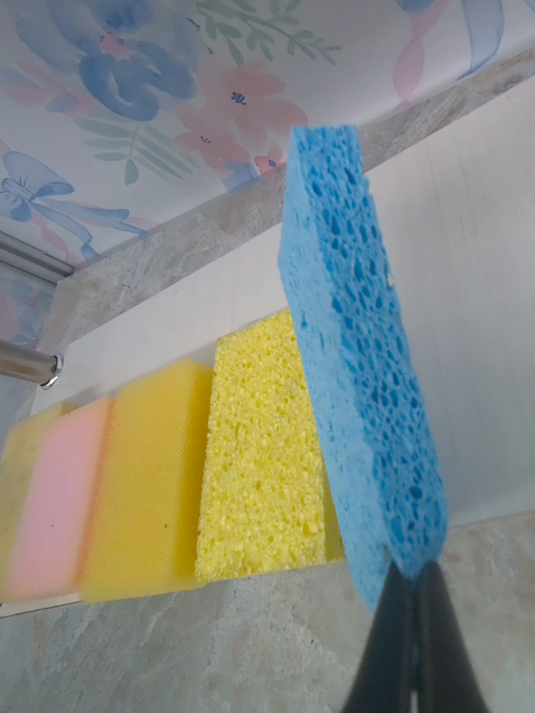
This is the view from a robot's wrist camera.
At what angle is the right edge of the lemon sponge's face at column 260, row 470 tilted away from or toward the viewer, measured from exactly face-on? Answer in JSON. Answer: {"direction": "toward", "degrees": 46}
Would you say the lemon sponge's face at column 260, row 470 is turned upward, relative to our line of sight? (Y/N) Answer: Y
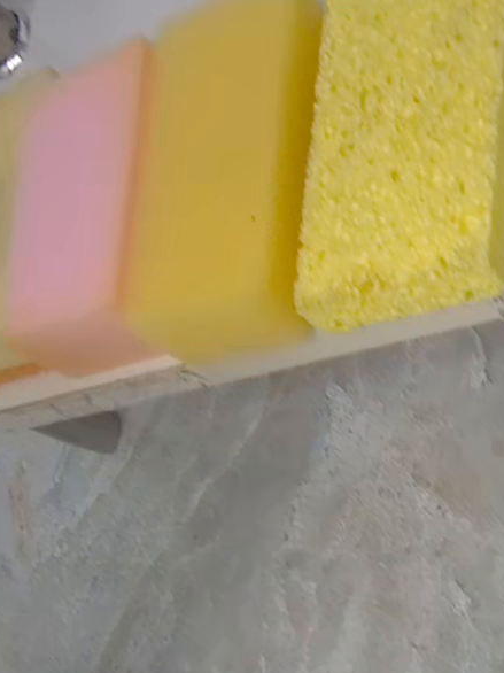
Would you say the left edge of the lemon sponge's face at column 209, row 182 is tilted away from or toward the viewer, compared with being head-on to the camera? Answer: Away.
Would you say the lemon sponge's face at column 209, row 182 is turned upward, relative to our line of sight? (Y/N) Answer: Y
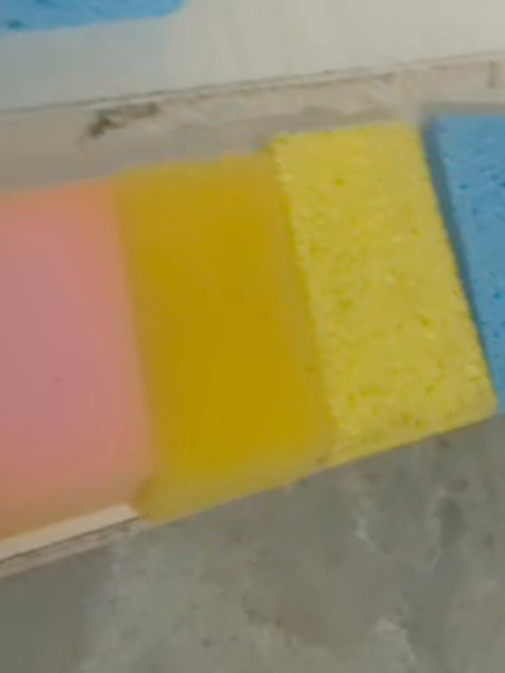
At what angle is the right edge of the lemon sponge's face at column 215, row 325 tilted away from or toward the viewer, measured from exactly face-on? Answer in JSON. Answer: {"direction": "away", "degrees": 23}
